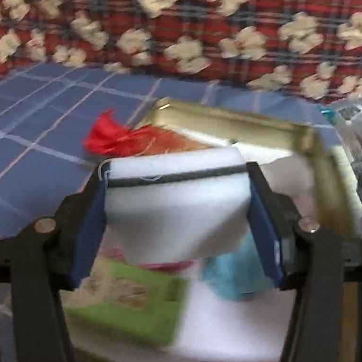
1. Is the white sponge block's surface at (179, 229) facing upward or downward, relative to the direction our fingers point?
downward
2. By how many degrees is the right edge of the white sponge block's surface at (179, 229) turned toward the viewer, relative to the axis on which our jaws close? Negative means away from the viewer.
-4
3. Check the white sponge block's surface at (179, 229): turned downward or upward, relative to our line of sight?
downward
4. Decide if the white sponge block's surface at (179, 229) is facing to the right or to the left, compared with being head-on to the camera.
to the right
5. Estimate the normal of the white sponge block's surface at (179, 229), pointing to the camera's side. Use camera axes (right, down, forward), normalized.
(0.10, 0.72, -0.68)
